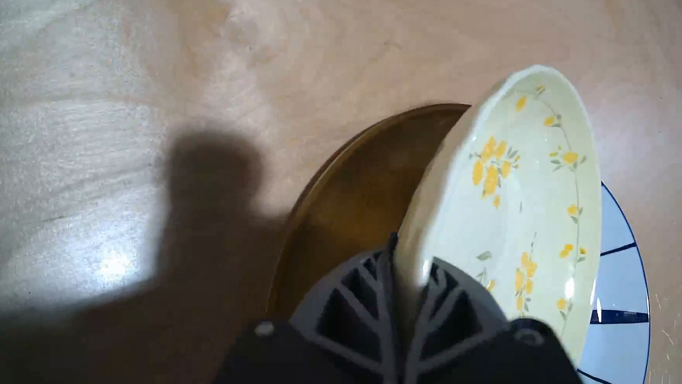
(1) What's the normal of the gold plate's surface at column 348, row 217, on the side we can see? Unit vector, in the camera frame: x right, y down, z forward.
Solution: x=0.51, y=0.04, z=-0.86
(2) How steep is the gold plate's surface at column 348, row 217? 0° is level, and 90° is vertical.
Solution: 12 degrees
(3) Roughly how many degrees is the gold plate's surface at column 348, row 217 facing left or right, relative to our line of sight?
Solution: right by 32 degrees
